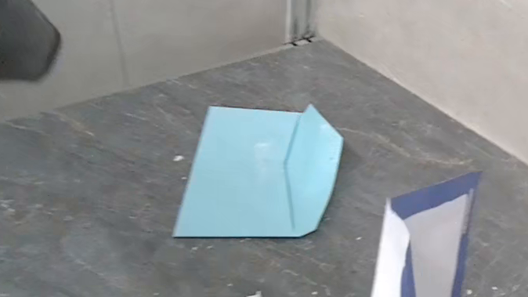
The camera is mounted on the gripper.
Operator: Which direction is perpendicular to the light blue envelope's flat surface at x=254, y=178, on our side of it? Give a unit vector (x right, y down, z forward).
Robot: (-0.05, -0.83, -0.55)
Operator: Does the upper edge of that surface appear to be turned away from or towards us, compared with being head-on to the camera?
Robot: away from us
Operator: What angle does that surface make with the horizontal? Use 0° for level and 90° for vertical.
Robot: 2°
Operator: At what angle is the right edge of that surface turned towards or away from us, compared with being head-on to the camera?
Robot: towards us by 6°
